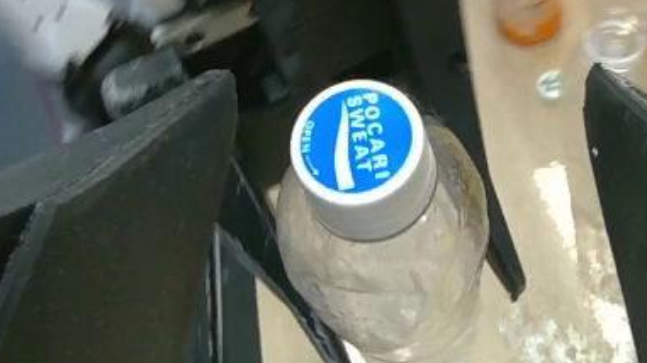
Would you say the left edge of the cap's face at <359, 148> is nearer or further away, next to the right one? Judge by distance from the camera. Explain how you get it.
Normal (right, down, forward): (-0.22, -0.29, -0.93)
Result: further away
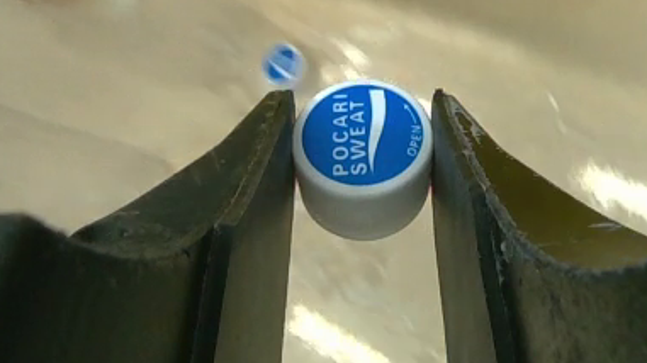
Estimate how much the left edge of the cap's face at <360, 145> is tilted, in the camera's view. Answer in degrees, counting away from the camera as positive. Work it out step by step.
Normal (right, down, forward): (-0.09, -0.51, -0.86)
Result: 3
